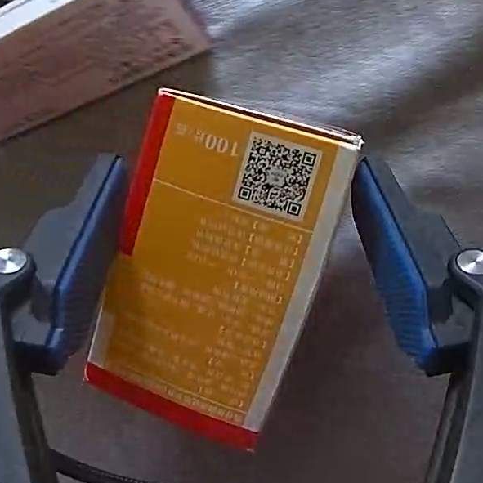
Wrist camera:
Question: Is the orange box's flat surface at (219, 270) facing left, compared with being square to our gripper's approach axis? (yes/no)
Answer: yes

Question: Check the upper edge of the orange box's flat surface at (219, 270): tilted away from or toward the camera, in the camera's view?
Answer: toward

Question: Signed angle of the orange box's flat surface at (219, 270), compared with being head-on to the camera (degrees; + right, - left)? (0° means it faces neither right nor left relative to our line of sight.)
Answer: -17

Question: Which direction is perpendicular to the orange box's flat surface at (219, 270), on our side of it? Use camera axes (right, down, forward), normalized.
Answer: [-0.25, 0.17, -0.95]

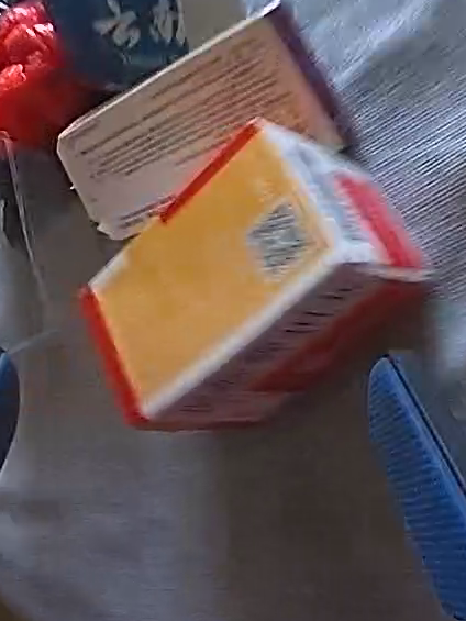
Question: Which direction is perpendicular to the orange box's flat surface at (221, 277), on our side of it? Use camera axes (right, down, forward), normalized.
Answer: [-0.59, -0.05, -0.80]

